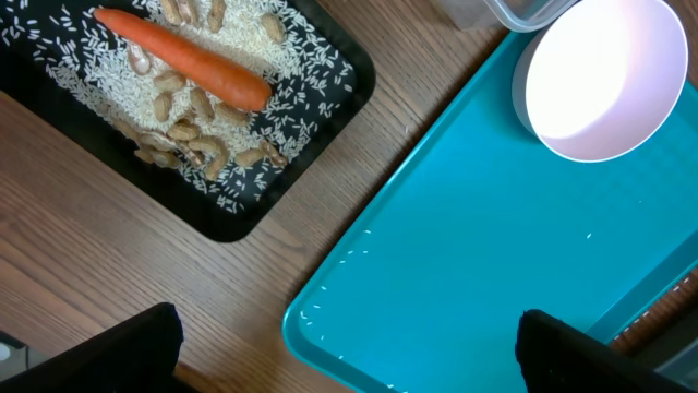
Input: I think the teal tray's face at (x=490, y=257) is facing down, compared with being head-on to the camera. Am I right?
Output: yep
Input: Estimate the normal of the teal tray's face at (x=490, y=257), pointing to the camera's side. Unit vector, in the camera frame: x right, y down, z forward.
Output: x=0.06, y=0.30, z=-0.95
